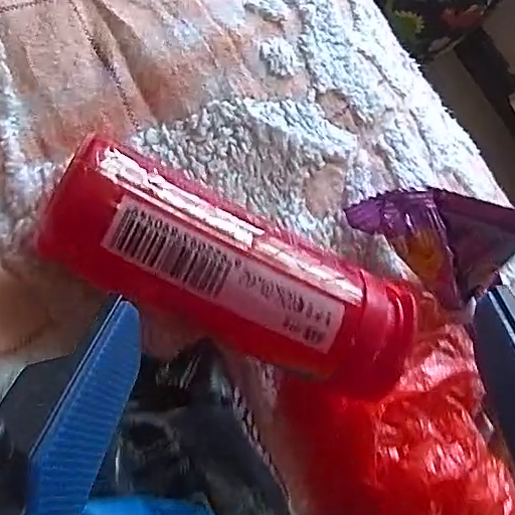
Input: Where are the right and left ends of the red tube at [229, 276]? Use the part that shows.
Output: [408, 359] and [55, 185]
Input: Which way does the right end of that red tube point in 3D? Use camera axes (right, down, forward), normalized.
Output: x=0.85, y=0.43, z=0.30
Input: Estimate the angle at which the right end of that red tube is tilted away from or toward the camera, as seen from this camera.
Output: 18° away
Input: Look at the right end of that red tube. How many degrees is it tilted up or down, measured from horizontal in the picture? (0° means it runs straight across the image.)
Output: 26° down
